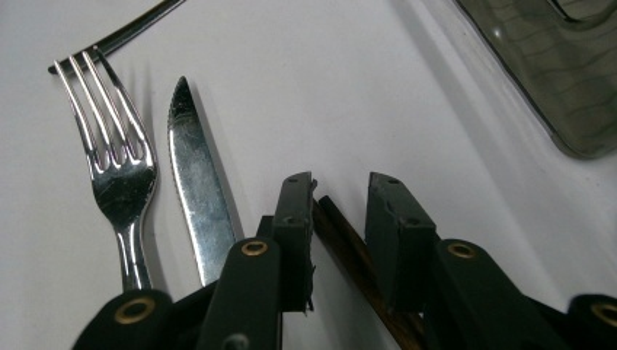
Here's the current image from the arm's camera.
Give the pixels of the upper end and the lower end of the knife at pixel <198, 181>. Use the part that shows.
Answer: <171, 79> and <225, 279>
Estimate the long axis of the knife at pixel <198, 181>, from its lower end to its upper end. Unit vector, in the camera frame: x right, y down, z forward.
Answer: x=-0.36, y=-0.86, z=0.35
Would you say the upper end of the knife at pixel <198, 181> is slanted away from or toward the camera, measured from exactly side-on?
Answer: away
